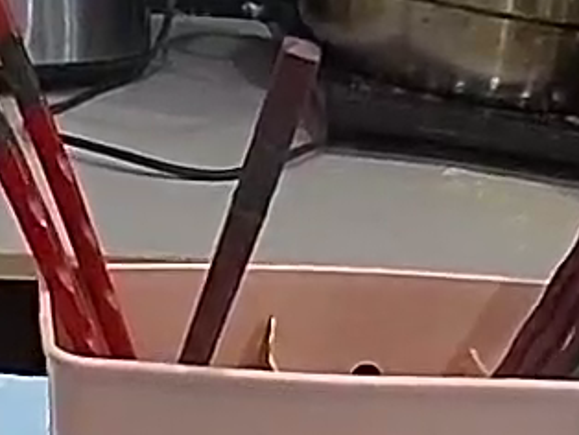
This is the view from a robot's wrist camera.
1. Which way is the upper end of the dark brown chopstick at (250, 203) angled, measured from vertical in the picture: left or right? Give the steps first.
Ends: upper (305, 40); lower (191, 367)
Result: right
